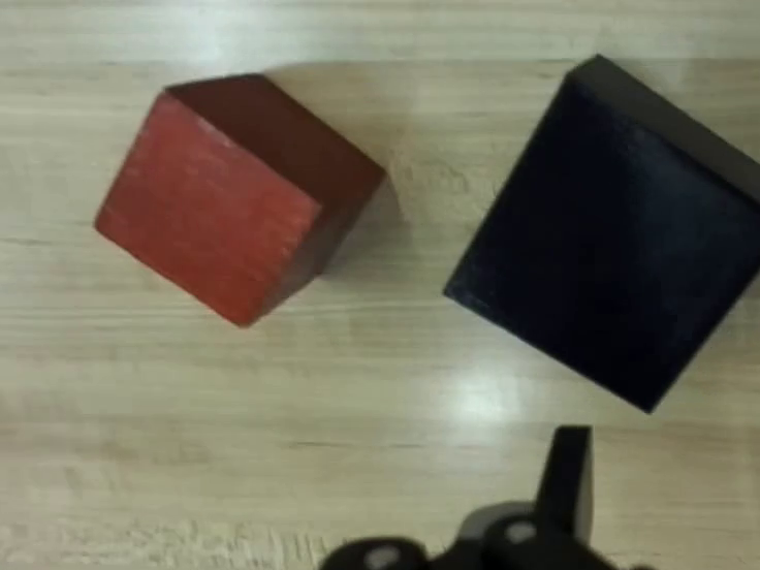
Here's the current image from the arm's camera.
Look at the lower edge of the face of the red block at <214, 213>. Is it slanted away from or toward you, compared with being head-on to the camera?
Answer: Away from me.
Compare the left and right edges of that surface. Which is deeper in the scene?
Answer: The left edge.
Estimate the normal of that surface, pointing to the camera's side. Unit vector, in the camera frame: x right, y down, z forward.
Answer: [-0.36, 0.31, -0.88]
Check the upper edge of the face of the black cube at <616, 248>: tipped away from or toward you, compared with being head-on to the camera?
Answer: Toward me.
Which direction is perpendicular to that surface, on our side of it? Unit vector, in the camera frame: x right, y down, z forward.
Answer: [-0.36, 0.32, -0.88]
